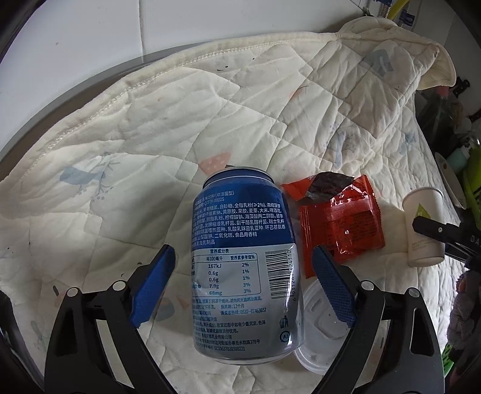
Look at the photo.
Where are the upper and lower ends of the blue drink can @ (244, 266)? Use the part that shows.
(239, 166) and (249, 364)
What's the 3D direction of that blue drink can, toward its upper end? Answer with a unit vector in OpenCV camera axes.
(-0.04, -0.87, 0.50)
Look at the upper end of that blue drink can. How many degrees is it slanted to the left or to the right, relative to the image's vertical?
to the left by 3 deg
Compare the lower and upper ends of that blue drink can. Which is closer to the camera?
the lower end
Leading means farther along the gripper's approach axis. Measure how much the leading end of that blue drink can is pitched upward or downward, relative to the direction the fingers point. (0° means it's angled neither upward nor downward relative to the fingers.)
upward by 45 deg
